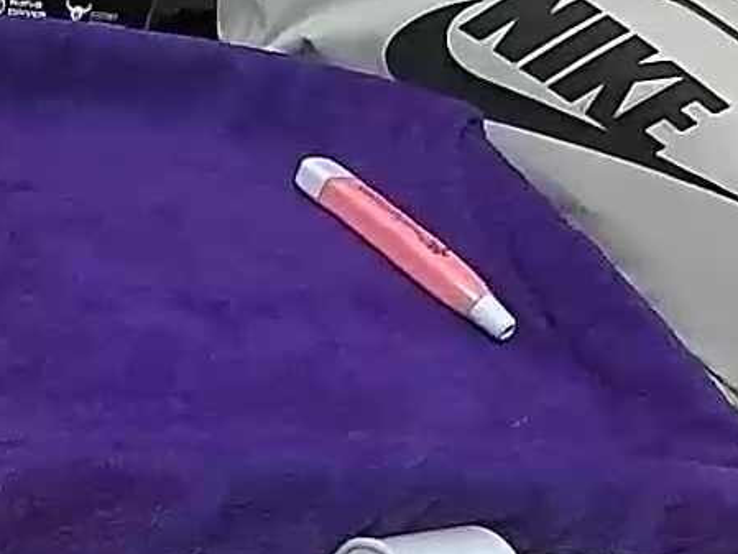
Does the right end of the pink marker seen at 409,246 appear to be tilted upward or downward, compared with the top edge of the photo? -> down
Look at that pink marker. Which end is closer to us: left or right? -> right
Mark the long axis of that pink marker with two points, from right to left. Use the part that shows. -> 512,334 and 300,164
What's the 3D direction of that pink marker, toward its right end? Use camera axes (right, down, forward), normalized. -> (0.69, 0.58, -0.42)
